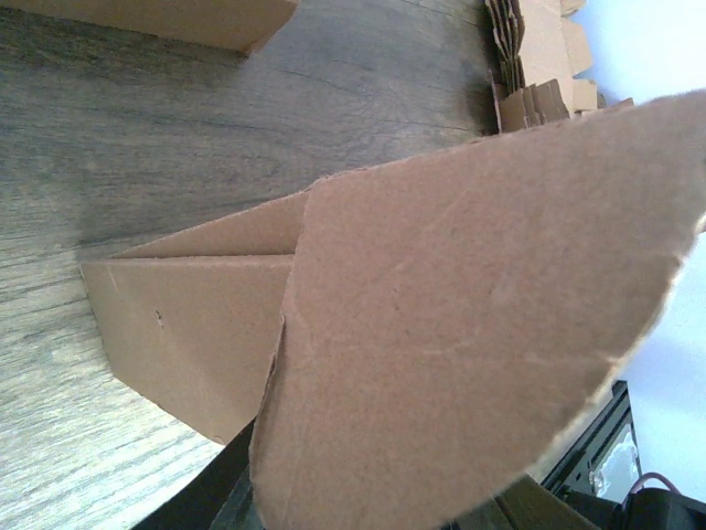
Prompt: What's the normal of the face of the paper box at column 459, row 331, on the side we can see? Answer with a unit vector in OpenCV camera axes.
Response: (-0.60, -0.28, -0.75)

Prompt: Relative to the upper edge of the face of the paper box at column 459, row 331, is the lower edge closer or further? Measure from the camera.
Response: closer

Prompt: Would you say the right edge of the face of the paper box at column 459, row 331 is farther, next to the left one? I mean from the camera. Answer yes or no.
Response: no

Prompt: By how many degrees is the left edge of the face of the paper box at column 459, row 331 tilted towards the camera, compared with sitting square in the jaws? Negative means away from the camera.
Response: -36

